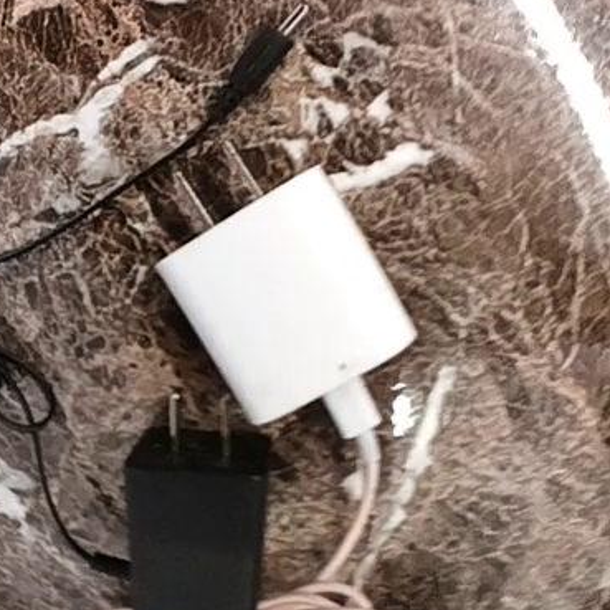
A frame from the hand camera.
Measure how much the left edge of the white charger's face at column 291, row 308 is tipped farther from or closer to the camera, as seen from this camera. farther from the camera by 1 degree
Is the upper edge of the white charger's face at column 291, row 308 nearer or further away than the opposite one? nearer
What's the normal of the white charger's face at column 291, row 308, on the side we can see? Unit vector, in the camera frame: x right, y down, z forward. [0.00, 0.18, -0.98]
